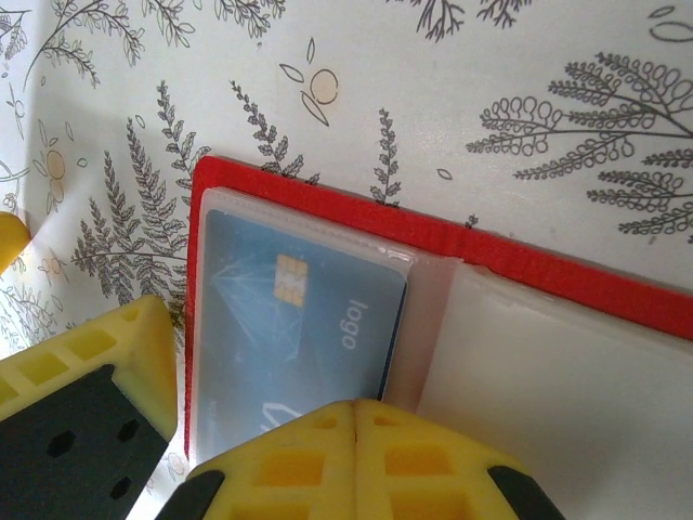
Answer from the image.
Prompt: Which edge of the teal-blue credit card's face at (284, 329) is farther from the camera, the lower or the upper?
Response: lower

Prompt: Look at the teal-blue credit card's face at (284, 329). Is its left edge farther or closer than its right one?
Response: farther

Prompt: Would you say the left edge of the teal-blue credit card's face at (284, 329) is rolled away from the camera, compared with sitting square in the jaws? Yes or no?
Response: yes

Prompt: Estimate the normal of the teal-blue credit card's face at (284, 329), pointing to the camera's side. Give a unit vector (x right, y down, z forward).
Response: [-0.53, 0.21, -0.82]

